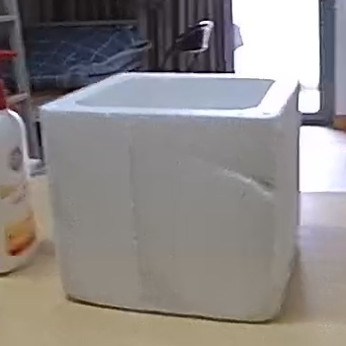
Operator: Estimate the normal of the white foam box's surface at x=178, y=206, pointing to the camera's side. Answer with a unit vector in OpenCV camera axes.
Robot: x=-0.29, y=0.32, z=-0.90
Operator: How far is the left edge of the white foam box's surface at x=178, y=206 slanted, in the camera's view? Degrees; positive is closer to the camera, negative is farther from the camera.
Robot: -17
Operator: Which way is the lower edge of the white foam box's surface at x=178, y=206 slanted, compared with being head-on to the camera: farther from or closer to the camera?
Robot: farther from the camera
